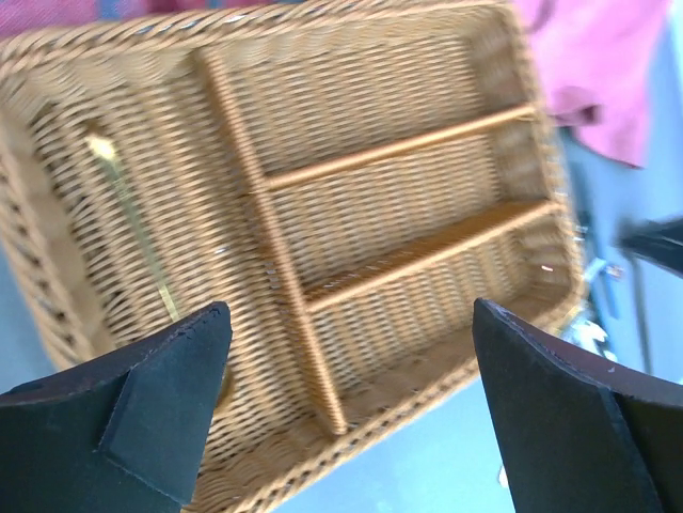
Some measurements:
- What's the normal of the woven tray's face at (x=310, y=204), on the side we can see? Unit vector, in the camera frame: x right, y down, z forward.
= x=0.44, y=0.00, z=-0.90
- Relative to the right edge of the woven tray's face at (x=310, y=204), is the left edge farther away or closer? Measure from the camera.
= closer
